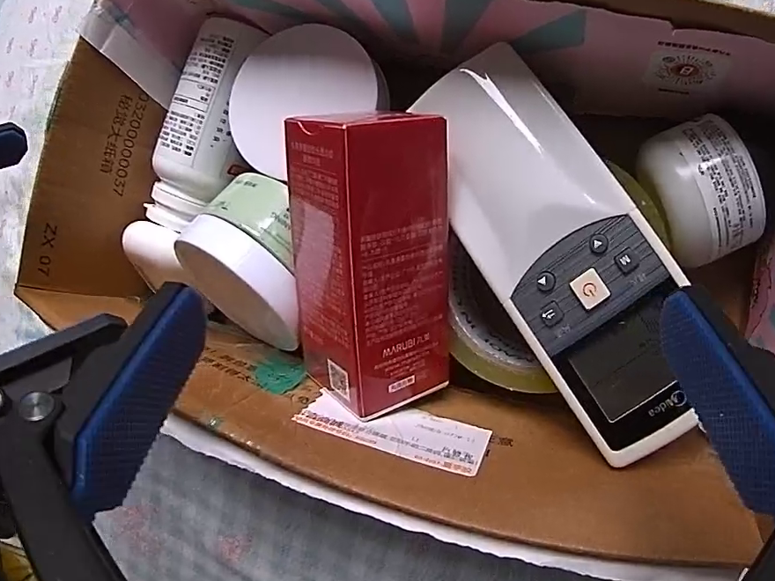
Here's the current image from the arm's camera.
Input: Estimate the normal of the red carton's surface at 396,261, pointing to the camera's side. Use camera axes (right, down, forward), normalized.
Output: x=0.49, y=0.31, z=-0.81
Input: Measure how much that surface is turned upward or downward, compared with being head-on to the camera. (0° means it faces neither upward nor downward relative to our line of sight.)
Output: Downward by 18 degrees
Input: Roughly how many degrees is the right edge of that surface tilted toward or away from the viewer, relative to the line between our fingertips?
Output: Away from the viewer by 34 degrees
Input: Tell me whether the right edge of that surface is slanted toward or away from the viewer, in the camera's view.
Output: Away from the viewer
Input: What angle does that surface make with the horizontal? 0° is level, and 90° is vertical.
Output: 51 degrees
